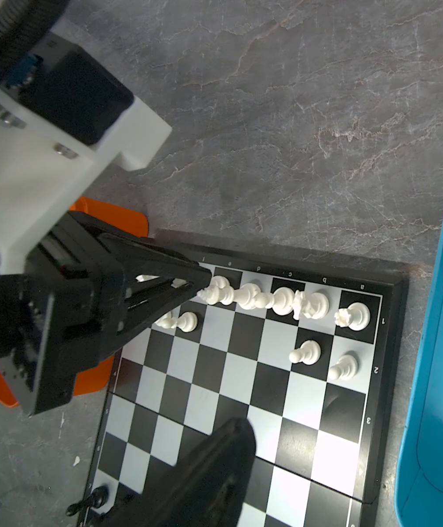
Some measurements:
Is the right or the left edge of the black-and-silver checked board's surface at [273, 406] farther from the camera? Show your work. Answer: Normal (right, down, forward): (-0.74, -0.12, -0.66)
Result: The left edge
